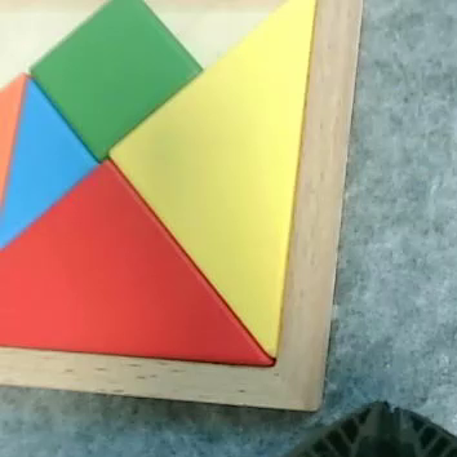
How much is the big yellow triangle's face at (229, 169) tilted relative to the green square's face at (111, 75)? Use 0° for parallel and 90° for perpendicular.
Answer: 1 degree
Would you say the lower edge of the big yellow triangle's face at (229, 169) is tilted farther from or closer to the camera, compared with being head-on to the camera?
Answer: Closer
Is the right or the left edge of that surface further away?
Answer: Left
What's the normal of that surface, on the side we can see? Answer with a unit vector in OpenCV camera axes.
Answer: (-0.38, -0.28, -0.88)
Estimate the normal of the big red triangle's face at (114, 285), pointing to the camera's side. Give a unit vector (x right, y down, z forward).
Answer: (-0.41, -0.27, -0.87)
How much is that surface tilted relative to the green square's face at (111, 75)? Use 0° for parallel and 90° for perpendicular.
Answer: 2 degrees
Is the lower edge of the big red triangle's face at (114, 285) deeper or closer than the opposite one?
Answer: Closer
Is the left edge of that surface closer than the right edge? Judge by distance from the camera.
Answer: No
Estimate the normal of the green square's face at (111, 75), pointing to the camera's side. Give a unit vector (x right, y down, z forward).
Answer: (-0.38, -0.29, -0.88)
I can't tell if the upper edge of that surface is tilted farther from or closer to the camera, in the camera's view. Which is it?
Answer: Farther
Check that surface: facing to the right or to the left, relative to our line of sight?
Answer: Left
